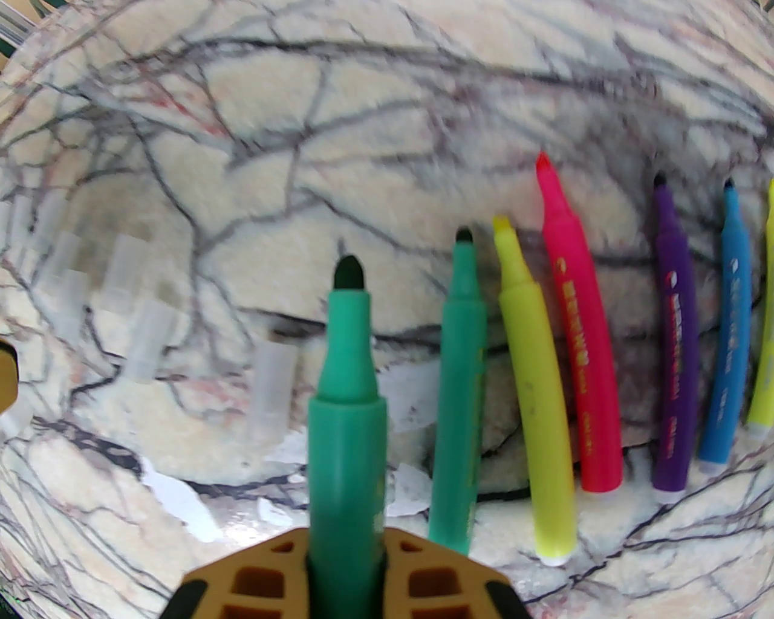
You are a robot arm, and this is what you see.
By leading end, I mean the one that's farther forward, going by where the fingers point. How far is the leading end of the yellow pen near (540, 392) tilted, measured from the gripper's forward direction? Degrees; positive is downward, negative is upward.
-52
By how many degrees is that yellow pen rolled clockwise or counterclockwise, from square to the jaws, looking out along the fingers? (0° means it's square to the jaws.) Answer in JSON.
{"direction": "CCW", "degrees": 12}
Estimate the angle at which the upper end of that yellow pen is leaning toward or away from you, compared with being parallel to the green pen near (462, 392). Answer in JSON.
{"direction": "toward", "degrees": 2}
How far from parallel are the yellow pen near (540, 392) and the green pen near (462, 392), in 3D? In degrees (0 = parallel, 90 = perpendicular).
13°
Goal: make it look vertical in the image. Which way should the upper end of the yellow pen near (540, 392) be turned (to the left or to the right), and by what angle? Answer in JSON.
{"turn": "right", "degrees": 9}
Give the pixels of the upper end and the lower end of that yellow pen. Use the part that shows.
(498, 216) and (555, 566)
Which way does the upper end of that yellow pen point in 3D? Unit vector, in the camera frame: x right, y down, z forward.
(-0.19, -0.97, 0.17)
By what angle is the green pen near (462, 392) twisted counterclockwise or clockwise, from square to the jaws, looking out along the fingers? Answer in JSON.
{"direction": "CW", "degrees": 4}
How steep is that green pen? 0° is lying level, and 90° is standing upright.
0°
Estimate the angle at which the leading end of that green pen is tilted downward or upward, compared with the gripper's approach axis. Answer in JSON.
{"direction": "up", "degrees": 56}
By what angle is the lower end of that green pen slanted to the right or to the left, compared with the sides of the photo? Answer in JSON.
{"direction": "left", "degrees": 3}
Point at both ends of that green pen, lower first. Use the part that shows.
(446, 553) and (463, 227)
